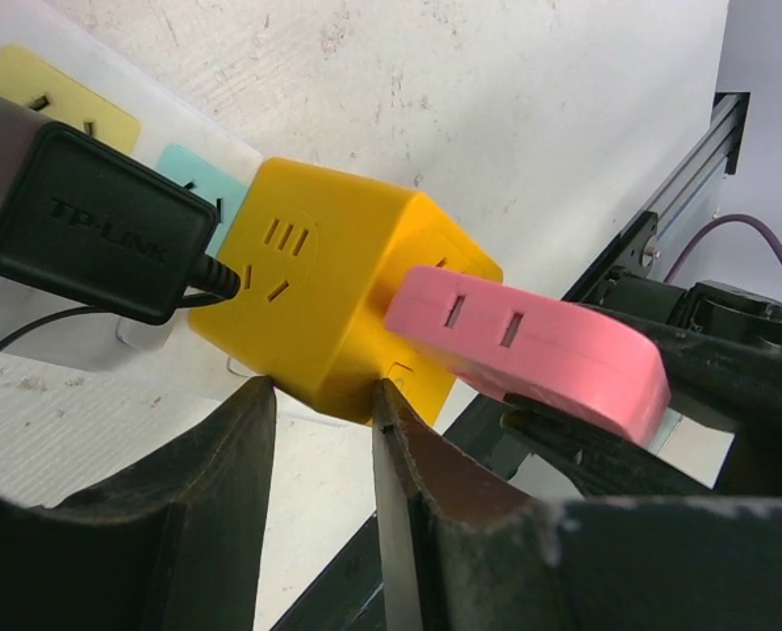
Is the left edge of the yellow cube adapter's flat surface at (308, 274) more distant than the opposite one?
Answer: Yes.
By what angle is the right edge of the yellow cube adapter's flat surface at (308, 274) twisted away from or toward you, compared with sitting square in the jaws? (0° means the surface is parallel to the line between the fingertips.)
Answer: Toward by 34°.
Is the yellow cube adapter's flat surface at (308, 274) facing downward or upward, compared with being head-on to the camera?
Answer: Up.
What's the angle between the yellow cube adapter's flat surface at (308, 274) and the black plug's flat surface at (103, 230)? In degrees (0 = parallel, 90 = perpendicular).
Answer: 80°.
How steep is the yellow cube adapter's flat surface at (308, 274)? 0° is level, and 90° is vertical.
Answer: 87°.
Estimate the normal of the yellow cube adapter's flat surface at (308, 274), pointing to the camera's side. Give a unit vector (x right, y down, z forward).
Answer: [-0.49, -0.28, -0.83]
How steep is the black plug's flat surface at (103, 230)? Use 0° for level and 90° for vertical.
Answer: 8°.
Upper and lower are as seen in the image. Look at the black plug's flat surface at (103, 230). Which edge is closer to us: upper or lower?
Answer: Upper.
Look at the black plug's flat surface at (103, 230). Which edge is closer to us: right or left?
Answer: Left.
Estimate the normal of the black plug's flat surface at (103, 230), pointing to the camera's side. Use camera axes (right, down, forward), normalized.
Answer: [0.64, 0.33, -0.69]
